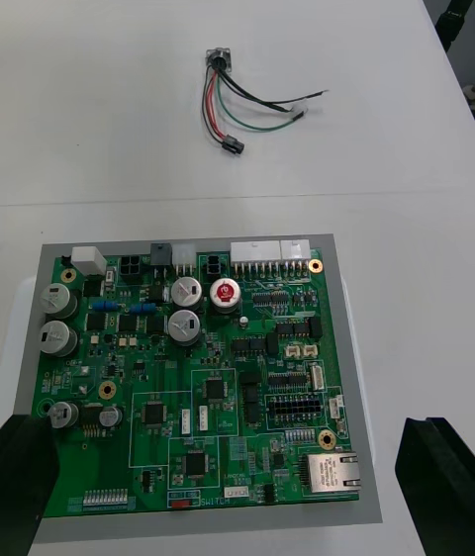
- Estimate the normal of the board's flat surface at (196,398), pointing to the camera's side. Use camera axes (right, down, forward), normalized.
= (0.02, -0.32, -0.95)
